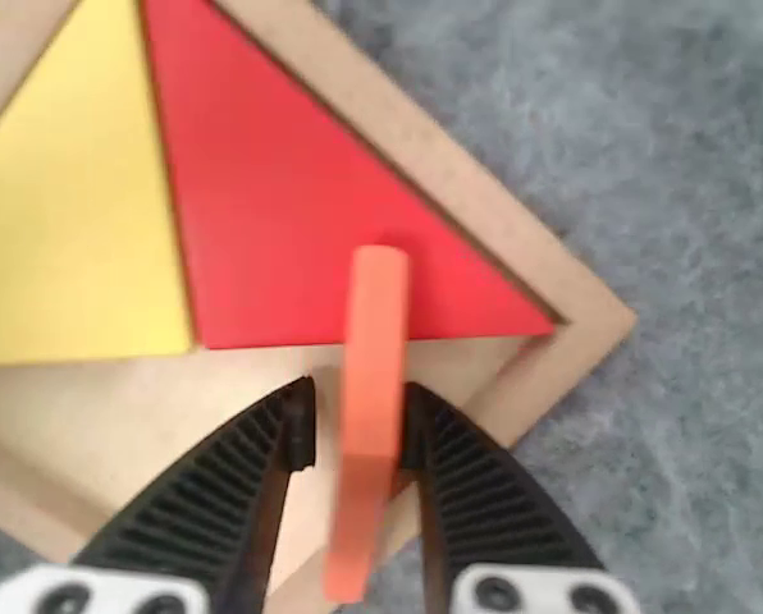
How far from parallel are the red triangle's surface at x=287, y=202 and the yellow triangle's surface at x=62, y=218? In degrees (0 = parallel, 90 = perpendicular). 1 degree.
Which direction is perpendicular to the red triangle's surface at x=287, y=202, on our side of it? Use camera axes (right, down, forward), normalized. [0.05, 0.27, -0.96]
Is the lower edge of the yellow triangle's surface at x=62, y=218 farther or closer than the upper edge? Farther.
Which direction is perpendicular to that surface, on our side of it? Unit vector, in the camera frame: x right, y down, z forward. [0.05, 0.28, -0.96]
